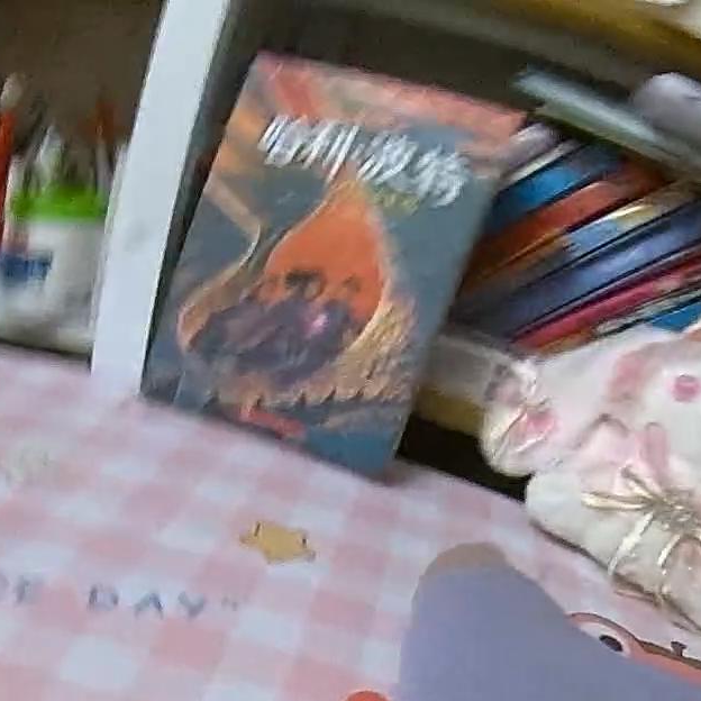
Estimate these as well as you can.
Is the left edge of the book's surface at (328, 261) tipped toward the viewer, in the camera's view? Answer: No
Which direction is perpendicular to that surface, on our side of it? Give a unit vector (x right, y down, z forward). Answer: (-0.28, -0.05, -0.96)
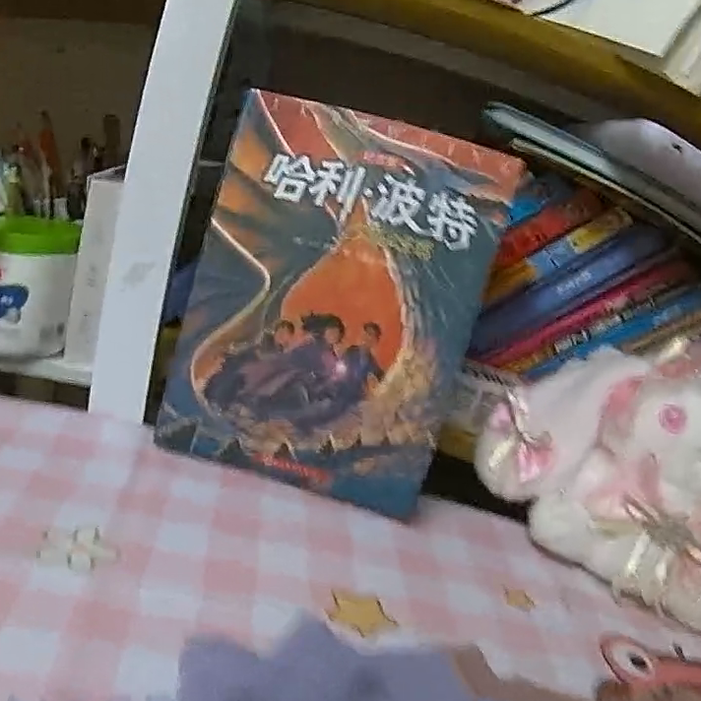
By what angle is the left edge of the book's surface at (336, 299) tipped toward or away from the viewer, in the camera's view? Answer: Away by 5 deg
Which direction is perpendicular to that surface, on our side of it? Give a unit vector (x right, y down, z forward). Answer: (-0.07, 0.01, -1.00)
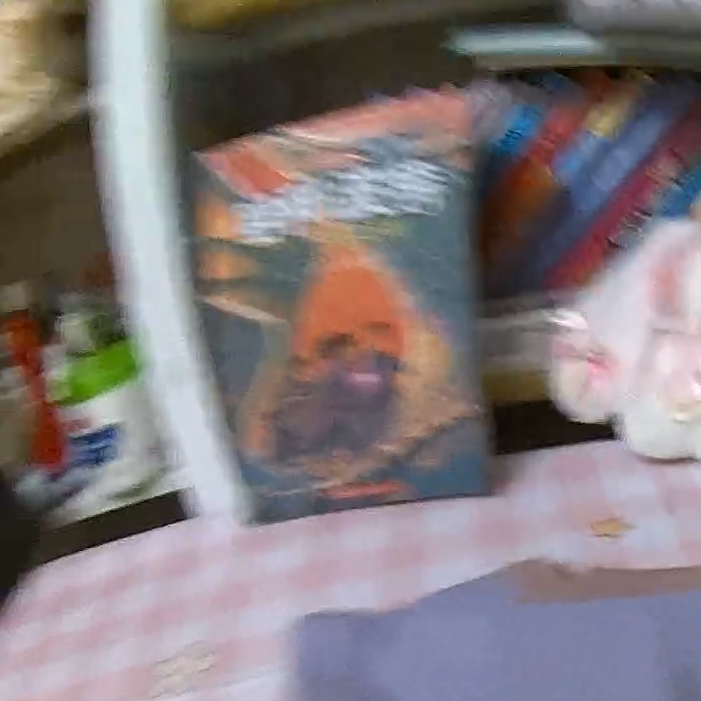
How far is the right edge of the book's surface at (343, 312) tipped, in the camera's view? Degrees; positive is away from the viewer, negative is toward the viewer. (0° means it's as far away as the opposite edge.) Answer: -21
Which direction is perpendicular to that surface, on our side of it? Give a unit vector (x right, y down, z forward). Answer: (-0.35, 0.14, -0.93)
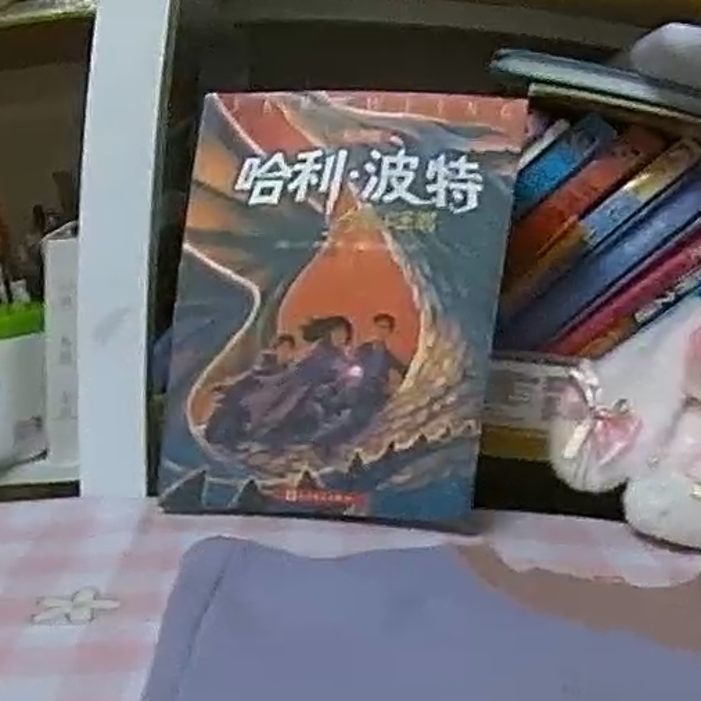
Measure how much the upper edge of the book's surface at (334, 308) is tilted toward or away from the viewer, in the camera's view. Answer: Away by 7 deg
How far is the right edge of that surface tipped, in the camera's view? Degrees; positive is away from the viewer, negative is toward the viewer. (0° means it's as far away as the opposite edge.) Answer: -12
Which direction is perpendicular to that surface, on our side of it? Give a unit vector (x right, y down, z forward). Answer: (-0.19, -0.09, -0.98)
